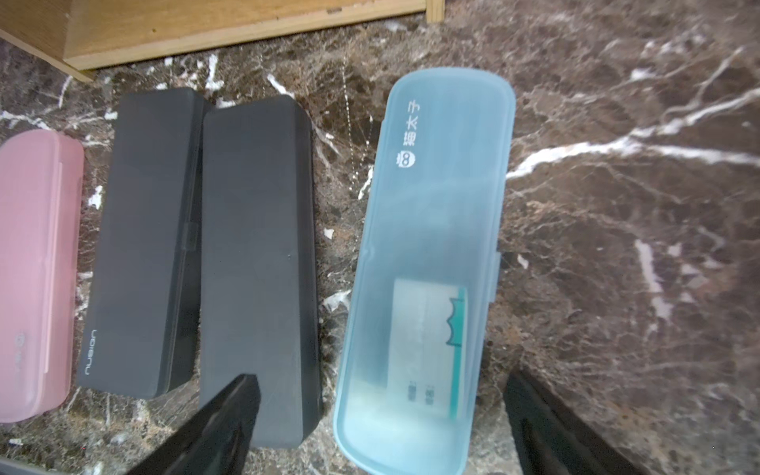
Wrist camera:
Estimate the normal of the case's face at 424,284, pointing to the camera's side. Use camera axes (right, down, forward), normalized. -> [-0.19, -0.12, -0.97]
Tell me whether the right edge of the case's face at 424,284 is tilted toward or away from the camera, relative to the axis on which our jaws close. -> Toward
